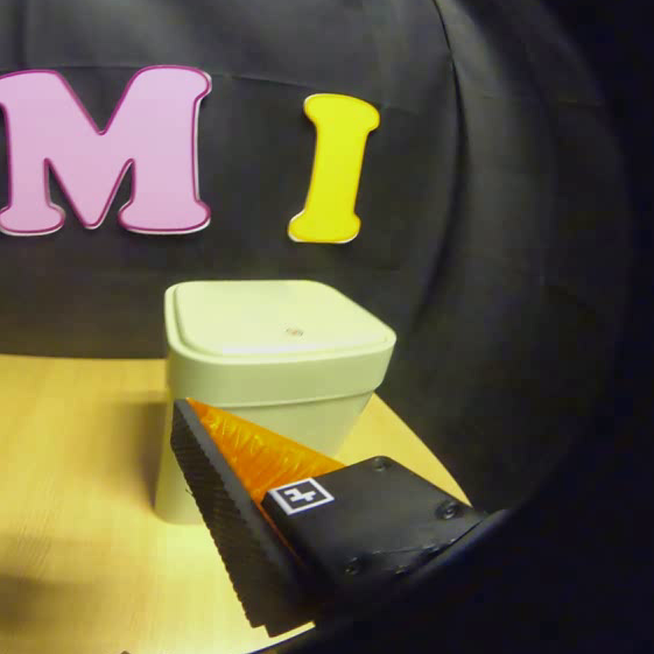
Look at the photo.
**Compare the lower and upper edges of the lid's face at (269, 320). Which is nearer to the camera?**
The lower edge.

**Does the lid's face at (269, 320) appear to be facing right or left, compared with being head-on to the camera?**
Right.

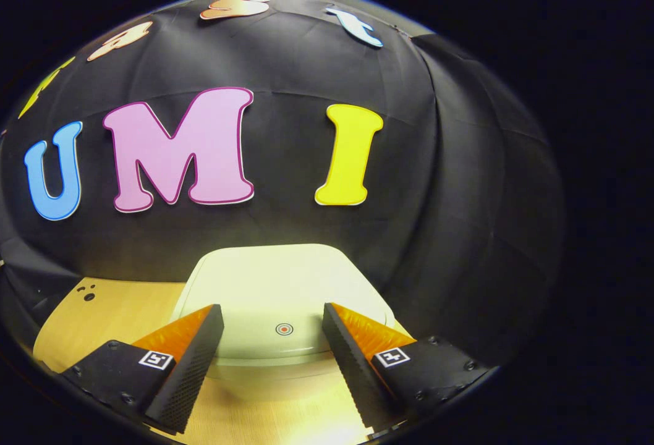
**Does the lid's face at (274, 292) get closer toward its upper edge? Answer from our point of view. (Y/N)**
N

